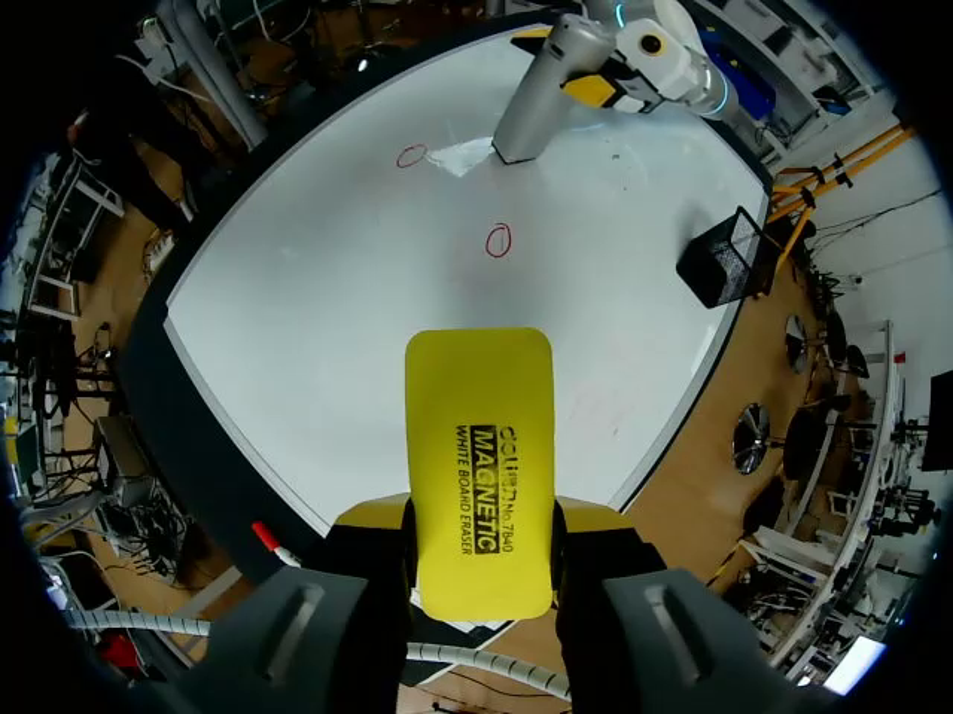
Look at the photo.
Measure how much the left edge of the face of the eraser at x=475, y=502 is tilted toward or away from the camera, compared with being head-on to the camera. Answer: 0 deg
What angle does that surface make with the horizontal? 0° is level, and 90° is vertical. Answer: 5 deg
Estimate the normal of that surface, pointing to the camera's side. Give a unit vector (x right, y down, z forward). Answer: (-0.01, -0.16, -0.99)
